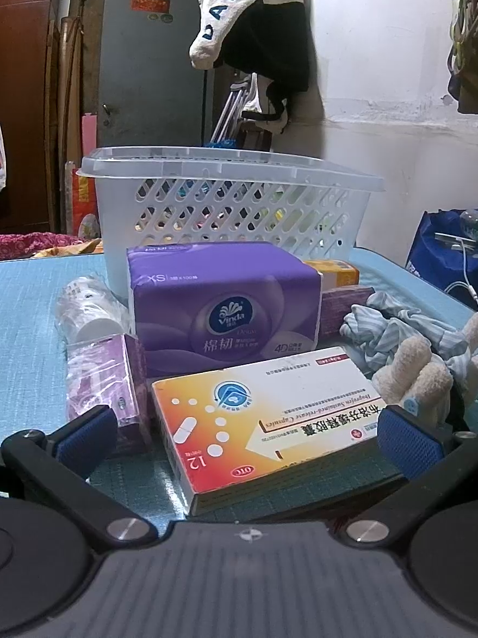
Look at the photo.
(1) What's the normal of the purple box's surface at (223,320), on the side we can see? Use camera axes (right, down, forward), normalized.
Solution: [0.29, 0.34, -0.89]
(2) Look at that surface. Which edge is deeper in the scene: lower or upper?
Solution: Lower.
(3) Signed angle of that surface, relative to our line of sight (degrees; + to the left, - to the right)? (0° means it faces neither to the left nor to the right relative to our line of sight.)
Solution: -16
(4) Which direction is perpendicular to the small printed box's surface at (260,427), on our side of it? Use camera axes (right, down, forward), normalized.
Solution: [0.15, -0.78, -0.61]
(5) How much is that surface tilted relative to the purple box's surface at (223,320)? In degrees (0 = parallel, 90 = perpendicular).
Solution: 71°.
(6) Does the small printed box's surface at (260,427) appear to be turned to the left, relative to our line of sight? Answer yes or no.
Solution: No.
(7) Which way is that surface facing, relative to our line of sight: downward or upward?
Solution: Up.
